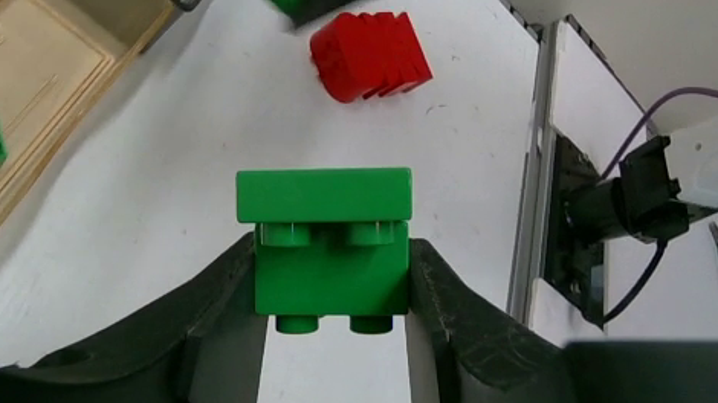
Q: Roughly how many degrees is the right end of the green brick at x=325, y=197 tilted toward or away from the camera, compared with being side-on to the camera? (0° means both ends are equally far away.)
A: 6 deg toward.
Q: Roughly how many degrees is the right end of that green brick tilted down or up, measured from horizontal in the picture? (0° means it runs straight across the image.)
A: 1 deg down.
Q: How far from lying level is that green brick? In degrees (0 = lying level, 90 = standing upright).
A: 43 deg.
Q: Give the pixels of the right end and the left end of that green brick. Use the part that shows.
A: x=411, y=198 and x=237, y=196
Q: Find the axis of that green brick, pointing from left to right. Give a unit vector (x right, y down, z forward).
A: (1.00, 0.01, -0.04)
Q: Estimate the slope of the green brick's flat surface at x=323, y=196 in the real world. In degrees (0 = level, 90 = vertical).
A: 51 deg.
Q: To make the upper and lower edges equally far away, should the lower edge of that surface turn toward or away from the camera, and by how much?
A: Turn it 7 deg toward the camera.
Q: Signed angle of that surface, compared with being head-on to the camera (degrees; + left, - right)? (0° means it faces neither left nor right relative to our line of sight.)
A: 6
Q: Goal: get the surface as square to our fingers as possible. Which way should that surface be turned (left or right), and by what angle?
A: Turn it 3 deg right.
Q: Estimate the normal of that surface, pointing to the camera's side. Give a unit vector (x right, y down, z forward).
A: (-0.04, 0.14, -0.99)
